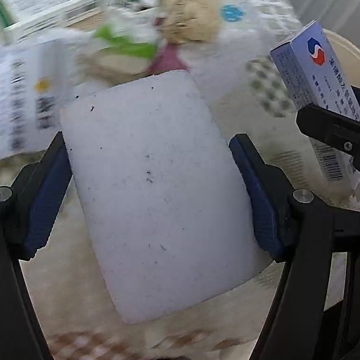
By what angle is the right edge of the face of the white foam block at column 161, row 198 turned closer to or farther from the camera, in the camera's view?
2 degrees farther
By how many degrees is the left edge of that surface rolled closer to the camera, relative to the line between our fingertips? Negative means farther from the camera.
-1
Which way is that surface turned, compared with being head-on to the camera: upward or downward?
up
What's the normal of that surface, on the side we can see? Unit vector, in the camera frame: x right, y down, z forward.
[0.09, -0.22, -0.97]
